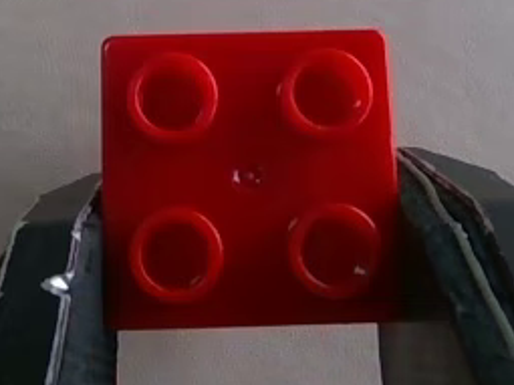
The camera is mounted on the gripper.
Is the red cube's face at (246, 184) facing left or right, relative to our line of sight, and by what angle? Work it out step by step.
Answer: Normal (right, down, forward): x=0.07, y=0.01, z=-1.00
Result: 3° right
